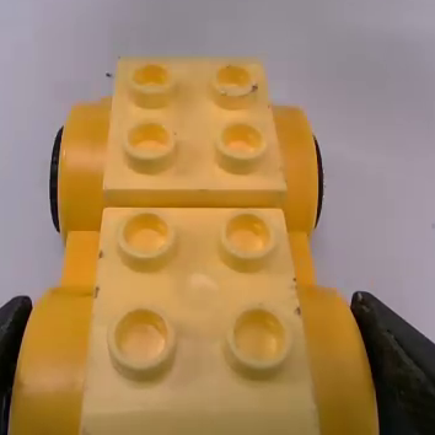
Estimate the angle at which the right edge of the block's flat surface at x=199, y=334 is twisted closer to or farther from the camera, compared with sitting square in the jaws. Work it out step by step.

Normal (right, down, forward): x=0.04, y=-0.51, z=-0.86
Line between the fingertips: x=1.00, y=-0.01, z=0.04
Result: 1° farther

